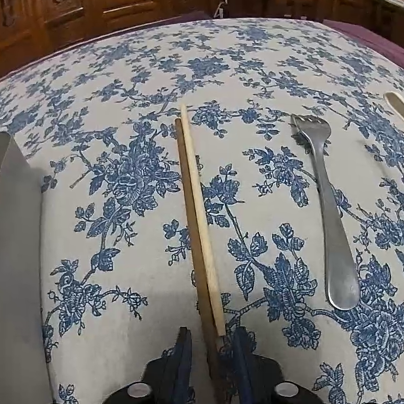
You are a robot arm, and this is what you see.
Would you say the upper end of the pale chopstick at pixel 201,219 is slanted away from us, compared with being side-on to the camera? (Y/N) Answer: Y
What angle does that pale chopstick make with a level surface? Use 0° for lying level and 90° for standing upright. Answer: 1°
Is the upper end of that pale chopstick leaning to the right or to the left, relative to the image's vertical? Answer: Left
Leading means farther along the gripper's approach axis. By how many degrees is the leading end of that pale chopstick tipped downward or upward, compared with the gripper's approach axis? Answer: Up by 48°
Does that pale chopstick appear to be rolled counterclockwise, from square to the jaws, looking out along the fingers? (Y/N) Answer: Y
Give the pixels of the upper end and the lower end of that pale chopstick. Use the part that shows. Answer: 182,103 and 221,336
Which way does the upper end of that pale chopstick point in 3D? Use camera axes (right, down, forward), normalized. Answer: (-0.14, -0.76, 0.64)
